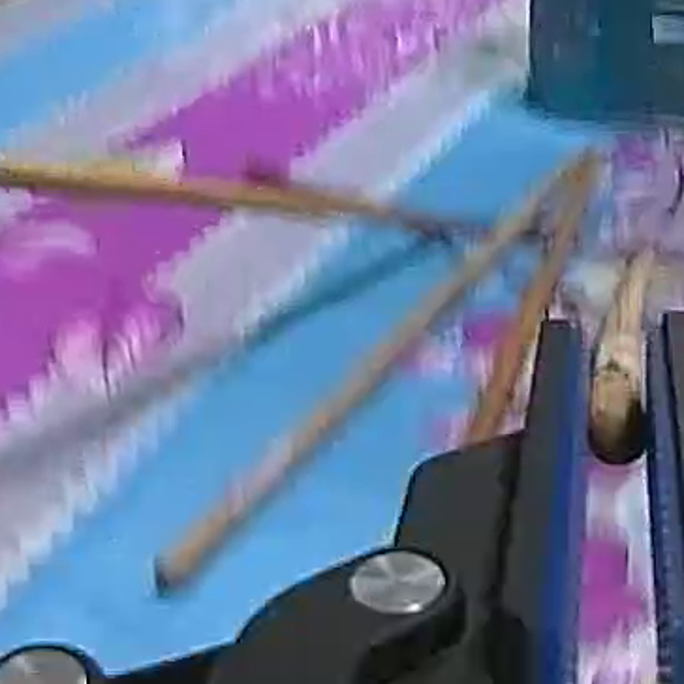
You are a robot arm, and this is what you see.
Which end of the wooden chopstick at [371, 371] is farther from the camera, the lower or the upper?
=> The upper end
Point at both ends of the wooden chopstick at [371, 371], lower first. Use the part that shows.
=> [157, 587] and [586, 152]
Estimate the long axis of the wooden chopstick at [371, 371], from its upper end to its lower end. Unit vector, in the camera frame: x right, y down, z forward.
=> x=-0.53, y=0.50, z=-0.69
